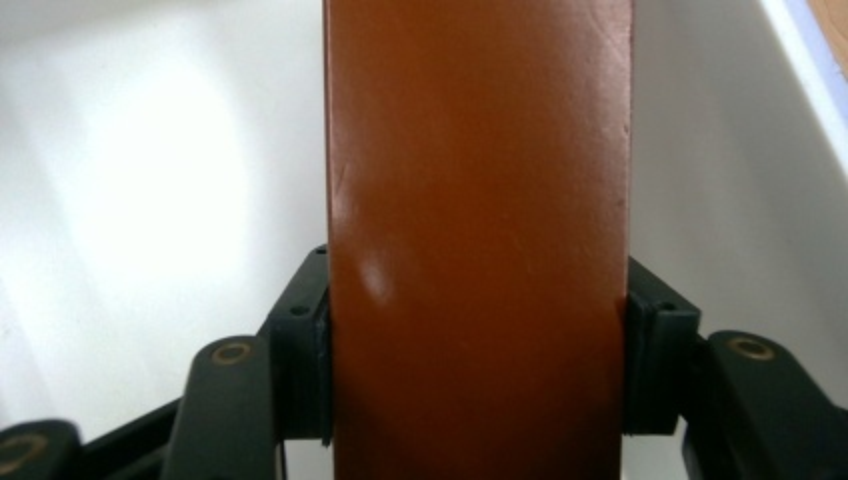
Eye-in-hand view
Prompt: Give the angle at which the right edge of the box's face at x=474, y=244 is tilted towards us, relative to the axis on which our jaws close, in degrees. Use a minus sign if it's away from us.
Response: 1

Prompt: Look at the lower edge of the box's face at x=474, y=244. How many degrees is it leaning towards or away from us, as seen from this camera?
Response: Away by 6°

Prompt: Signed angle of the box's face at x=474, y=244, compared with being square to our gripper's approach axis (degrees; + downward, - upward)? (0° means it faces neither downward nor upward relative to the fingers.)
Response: -13

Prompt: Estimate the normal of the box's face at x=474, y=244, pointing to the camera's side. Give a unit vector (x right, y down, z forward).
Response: [-0.01, 0.09, -1.00]

